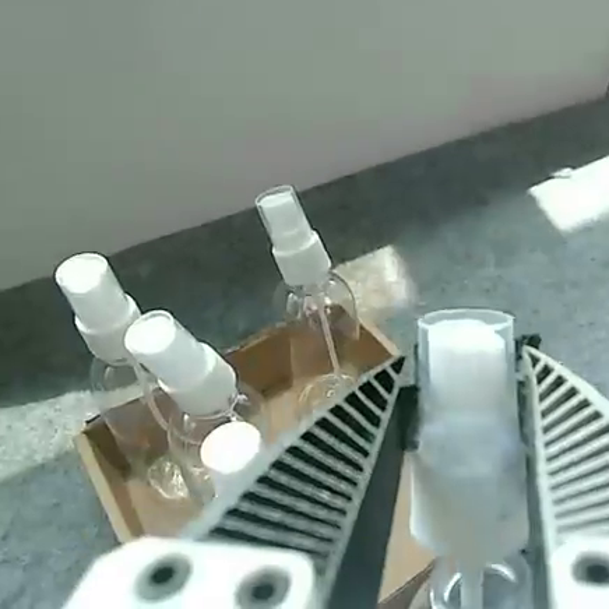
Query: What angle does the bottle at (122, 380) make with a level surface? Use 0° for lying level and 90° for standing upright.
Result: 84°.
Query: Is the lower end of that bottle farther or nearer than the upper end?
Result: Farther.
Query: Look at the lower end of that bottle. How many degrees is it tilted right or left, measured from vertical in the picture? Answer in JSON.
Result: {"direction": "right", "degrees": 18}
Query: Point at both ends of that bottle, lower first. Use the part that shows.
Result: (163, 507) and (81, 253)
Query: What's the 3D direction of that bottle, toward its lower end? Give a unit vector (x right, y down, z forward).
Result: x=0.01, y=0.70, z=0.72
